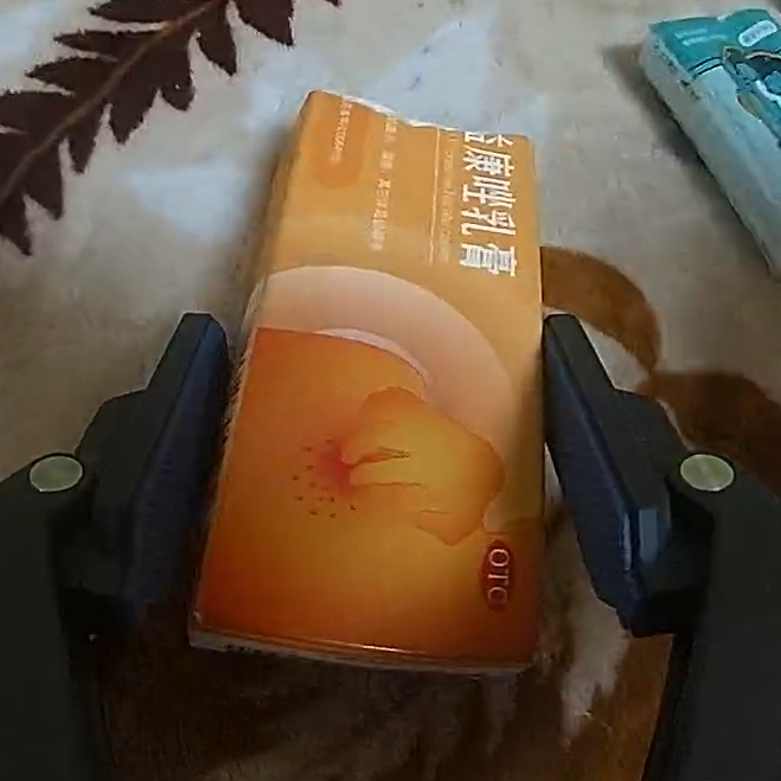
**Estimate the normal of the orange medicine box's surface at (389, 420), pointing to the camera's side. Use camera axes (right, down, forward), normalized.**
x=0.21, y=-0.42, z=-0.88

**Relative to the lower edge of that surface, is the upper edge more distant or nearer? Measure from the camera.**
More distant

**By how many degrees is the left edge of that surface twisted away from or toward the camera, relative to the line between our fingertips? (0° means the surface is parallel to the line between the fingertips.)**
Toward by 11 degrees

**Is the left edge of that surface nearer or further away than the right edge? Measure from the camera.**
Nearer

